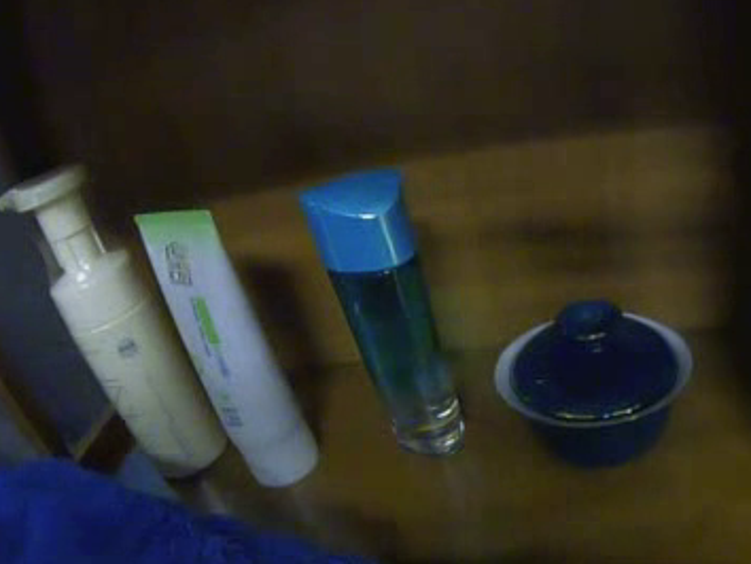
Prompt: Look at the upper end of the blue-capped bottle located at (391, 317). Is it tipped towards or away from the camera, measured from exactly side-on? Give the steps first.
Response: Ends: upper (341, 177); lower (446, 456)
Axis, lower to upper (right, down, forward): [-0.28, -0.85, -0.45]
Result: Towards

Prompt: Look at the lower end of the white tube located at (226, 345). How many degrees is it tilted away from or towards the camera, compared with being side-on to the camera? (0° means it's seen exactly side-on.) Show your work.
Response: Ends: lower (298, 483); upper (164, 204)
Axis, upper to lower (right, down, forward): [0.27, 0.90, 0.34]
Result: 23 degrees away

